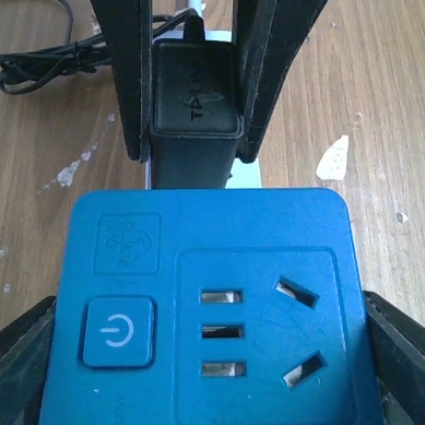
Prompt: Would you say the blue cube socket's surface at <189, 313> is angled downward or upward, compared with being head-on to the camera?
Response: up

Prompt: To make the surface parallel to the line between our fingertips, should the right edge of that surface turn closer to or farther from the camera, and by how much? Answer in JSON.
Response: {"turn": "closer", "degrees": 1}

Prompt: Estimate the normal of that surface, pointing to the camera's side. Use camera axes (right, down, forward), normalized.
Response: [0.01, -0.38, -0.92]

